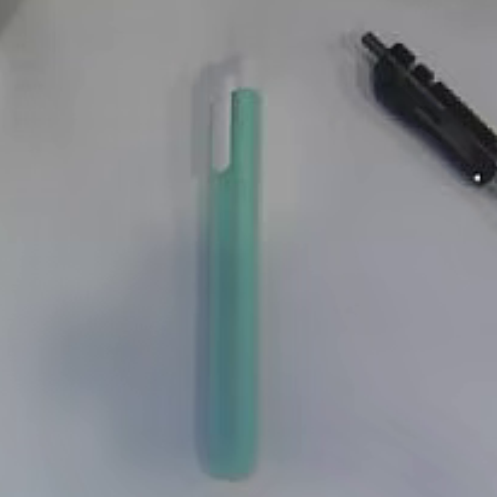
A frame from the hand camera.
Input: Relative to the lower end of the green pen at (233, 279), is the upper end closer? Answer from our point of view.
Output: no
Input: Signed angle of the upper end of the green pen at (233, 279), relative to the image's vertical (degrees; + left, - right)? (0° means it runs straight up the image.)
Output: -1
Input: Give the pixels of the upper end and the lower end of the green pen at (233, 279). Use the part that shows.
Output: (237, 68) and (231, 479)
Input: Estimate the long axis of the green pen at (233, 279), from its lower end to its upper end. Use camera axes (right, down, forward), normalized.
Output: (-0.01, -0.94, 0.35)
